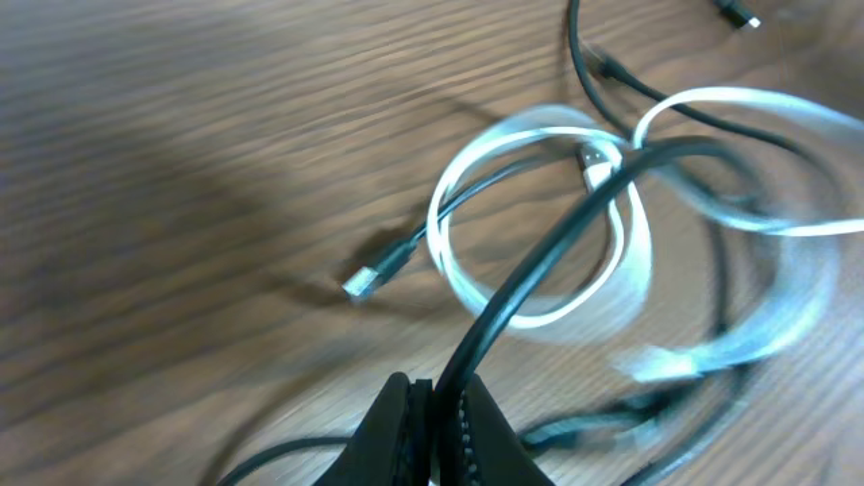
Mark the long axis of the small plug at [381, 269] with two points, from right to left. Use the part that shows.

[413, 241] and [349, 297]

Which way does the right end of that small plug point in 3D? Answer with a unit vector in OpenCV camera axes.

[0.70, -0.63, 0.34]

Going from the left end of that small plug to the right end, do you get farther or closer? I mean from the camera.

Farther.

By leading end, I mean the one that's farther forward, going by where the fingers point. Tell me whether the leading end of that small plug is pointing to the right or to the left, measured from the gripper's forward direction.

Right.

